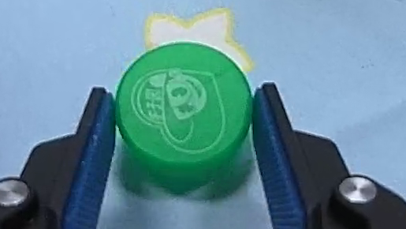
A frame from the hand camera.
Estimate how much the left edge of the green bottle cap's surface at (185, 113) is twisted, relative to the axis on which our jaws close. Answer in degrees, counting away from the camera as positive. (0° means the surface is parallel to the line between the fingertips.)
2
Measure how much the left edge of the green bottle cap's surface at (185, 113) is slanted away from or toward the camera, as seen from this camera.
away from the camera by 2 degrees
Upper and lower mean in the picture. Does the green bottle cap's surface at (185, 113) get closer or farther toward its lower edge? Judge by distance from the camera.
closer
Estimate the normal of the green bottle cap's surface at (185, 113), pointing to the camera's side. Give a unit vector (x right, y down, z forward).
[-0.01, -0.31, -0.95]
